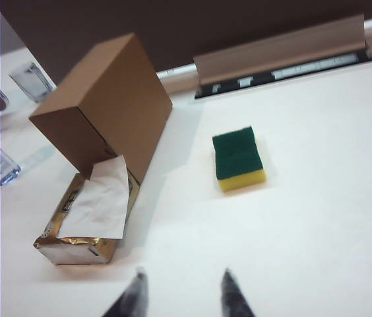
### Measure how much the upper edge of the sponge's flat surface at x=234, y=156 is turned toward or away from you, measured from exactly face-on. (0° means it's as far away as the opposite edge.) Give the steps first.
Normal (right, down, forward): [-0.34, -0.70, -0.63]
Result: 47° away

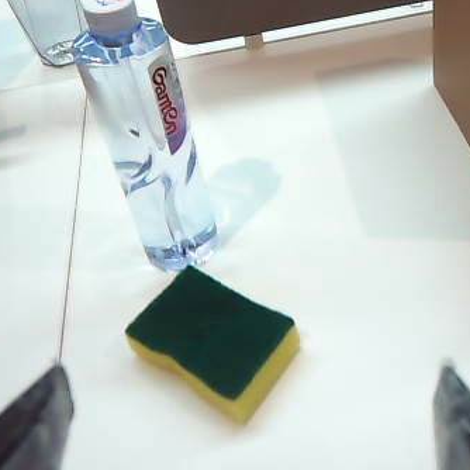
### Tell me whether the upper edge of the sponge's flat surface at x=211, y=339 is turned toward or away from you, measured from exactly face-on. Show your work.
Normal (right, down, forward): [-0.18, -0.66, -0.73]
Result: away

